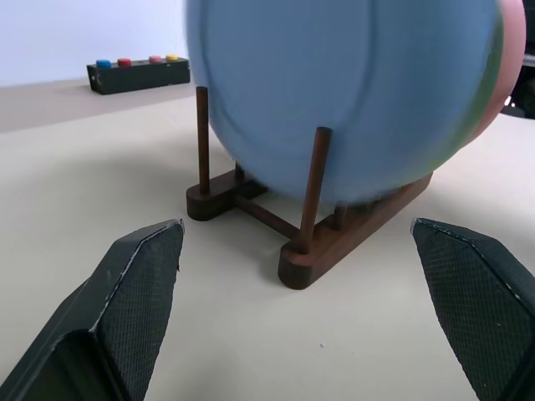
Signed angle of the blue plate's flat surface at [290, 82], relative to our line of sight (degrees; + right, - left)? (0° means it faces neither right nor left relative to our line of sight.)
-39
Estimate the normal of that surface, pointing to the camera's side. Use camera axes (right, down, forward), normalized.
[-0.67, 0.35, -0.65]
